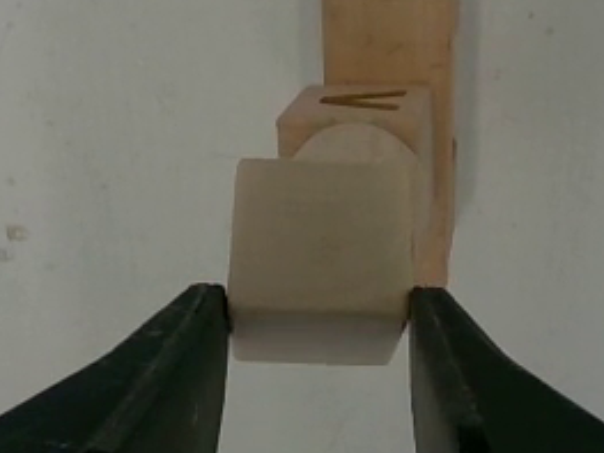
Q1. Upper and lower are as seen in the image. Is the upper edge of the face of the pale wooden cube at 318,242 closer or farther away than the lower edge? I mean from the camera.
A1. farther away

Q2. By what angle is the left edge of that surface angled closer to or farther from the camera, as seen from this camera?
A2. 1 degree closer to the camera

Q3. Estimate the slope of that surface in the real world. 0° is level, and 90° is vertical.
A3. 48 degrees

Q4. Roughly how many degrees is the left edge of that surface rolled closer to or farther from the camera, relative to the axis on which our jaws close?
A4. 2 degrees closer to the camera

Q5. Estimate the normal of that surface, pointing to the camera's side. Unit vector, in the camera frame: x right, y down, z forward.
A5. [0.00, -0.40, -0.92]

